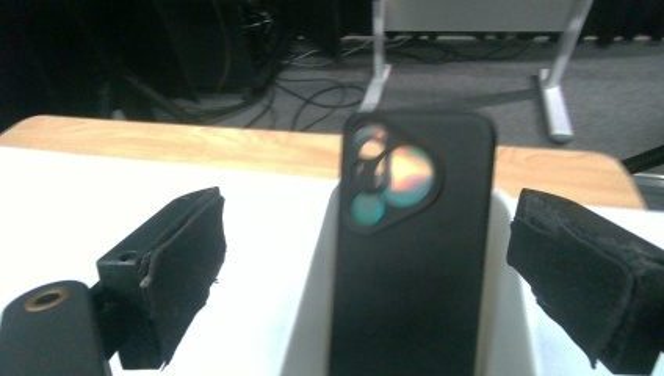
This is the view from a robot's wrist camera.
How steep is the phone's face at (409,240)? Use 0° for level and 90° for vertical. 47°
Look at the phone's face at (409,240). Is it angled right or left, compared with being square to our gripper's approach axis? Left
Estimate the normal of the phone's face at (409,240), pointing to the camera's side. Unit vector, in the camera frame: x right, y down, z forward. [-0.23, 0.05, -0.97]
